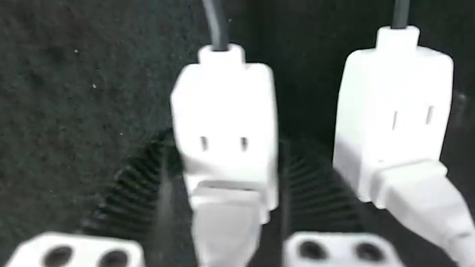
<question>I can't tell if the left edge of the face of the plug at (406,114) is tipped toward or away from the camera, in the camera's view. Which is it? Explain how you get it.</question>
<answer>Normal (right, down, forward): (0.07, 0.47, -0.88)
Result: toward</answer>
